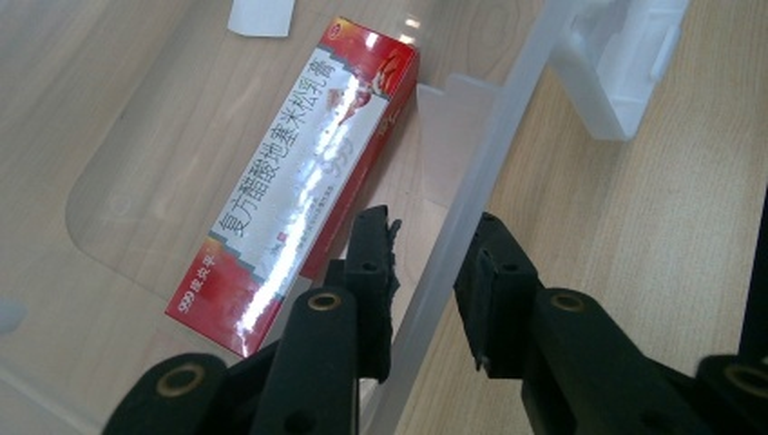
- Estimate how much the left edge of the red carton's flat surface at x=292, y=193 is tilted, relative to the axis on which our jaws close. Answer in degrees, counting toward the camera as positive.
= -8
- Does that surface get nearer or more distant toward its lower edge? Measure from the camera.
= Nearer
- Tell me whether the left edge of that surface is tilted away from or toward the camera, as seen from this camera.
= Away
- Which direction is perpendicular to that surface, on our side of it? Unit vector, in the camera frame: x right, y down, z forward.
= x=-0.15, y=-0.19, z=-0.97
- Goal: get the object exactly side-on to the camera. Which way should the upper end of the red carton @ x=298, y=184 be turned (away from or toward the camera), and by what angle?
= Turn it 6° toward the camera
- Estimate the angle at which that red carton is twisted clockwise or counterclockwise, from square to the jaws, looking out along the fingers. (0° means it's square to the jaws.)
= 27° clockwise
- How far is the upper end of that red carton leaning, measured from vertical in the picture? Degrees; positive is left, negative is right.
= -27
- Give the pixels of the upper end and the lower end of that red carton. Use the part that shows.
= x=378, y=26 and x=216, y=345
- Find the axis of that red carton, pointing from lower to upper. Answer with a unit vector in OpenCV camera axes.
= x=0.43, y=-0.90, z=0.11
